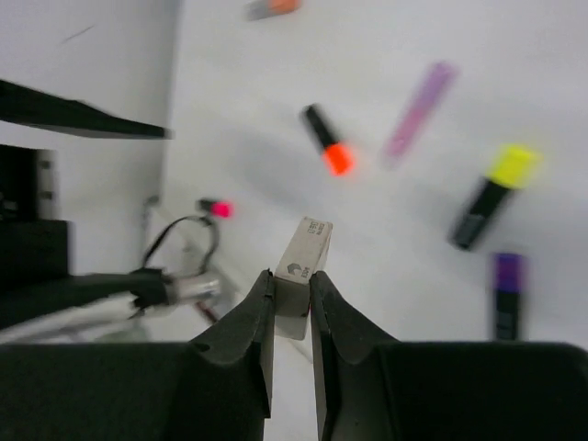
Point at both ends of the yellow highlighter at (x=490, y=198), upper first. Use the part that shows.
(x=526, y=147) and (x=456, y=245)

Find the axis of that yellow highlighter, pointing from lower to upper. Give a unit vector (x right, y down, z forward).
[0.34, -0.81, -0.48]

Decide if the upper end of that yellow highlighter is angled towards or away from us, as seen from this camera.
Towards.

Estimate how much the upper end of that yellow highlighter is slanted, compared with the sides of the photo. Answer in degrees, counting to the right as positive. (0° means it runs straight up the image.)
35

